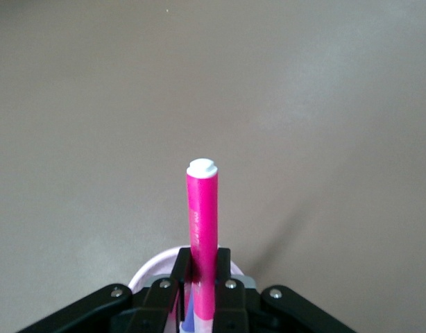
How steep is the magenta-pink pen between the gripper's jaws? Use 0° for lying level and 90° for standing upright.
44°.
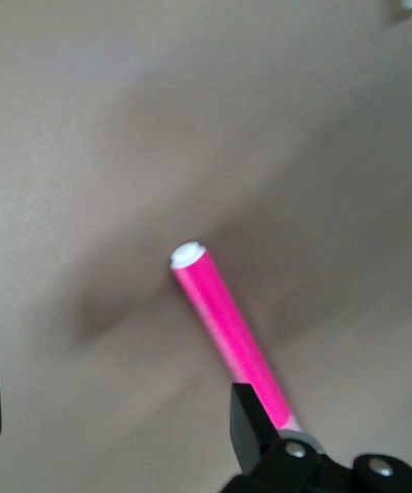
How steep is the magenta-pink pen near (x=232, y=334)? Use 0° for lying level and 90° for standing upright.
1°.
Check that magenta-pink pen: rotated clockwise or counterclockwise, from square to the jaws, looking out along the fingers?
Counterclockwise.
